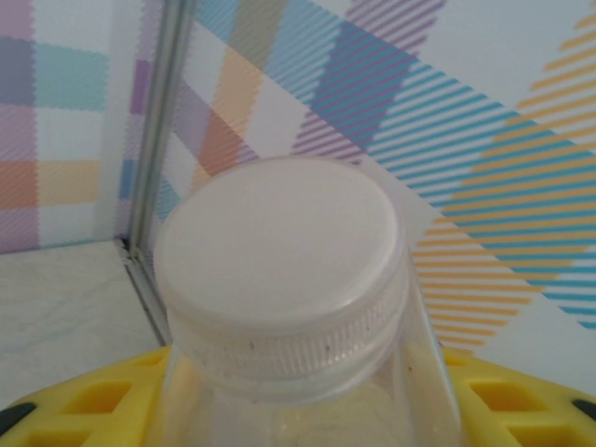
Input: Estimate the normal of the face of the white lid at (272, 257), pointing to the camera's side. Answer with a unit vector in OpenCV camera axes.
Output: [-0.09, -0.72, -0.68]
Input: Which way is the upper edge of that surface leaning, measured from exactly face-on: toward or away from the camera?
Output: away
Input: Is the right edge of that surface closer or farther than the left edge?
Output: closer
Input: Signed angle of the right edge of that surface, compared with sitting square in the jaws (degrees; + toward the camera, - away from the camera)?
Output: 5
